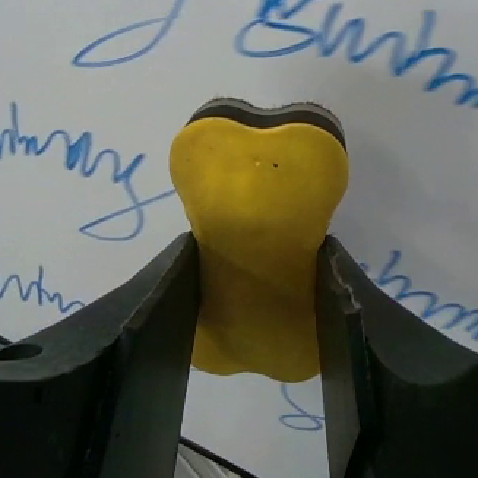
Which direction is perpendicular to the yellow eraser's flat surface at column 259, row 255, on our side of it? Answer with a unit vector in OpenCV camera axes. [-0.10, 0.53, -0.84]
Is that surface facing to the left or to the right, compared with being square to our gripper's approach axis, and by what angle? Left by 2°
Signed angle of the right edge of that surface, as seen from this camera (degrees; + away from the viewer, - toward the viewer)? -5
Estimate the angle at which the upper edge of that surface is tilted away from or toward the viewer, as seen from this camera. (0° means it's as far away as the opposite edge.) Toward by 33°
